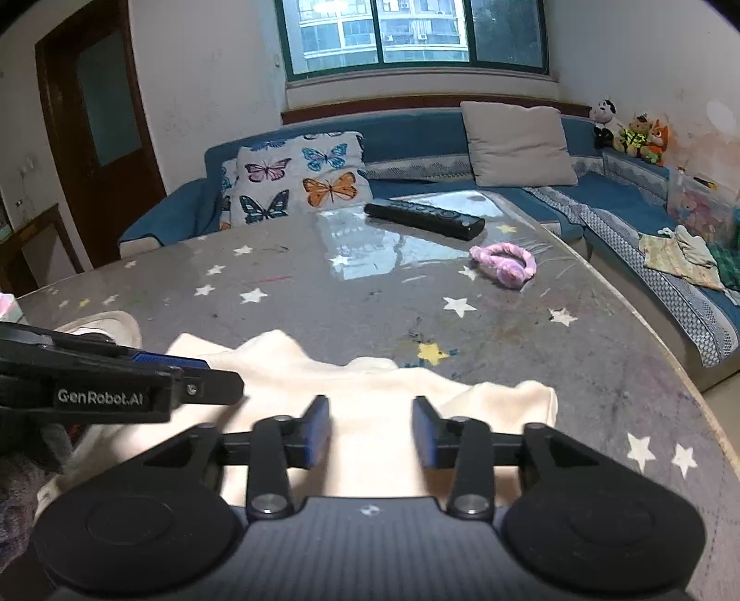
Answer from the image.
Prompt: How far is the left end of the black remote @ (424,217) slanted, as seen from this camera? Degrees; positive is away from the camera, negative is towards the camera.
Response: 35

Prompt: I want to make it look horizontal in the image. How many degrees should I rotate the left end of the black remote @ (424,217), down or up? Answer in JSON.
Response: {"turn": "down", "degrees": 13}

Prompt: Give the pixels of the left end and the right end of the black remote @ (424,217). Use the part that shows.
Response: (365,204) and (483,232)

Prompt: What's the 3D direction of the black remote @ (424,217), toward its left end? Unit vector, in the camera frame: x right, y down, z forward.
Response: [-0.72, -0.33, 0.61]

